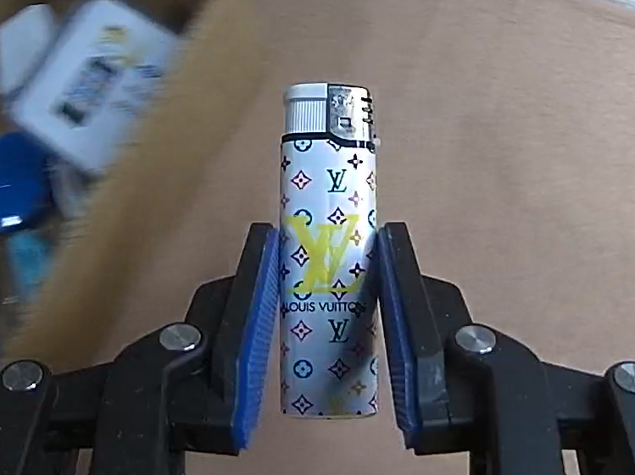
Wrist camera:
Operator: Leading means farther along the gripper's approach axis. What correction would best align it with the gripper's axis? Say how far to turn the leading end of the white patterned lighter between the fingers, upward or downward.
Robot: Turn it downward by 56 degrees.
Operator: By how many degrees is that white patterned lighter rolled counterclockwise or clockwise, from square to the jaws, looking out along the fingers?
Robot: Counterclockwise by 1 degree.
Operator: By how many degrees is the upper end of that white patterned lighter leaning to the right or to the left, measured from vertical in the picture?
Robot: 0 degrees.
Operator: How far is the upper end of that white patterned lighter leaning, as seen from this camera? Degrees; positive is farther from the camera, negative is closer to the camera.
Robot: 3
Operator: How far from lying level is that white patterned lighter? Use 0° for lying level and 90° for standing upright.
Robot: 8 degrees.
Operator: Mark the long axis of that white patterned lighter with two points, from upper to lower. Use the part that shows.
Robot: (327, 83) and (329, 419)
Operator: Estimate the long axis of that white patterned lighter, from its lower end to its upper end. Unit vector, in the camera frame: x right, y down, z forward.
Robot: x=0.00, y=-1.00, z=0.08
